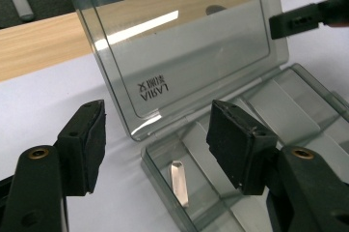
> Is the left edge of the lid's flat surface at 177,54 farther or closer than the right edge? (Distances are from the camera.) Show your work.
Normal (right, down, forward): x=0.55, y=0.11, z=-0.83
Result: closer
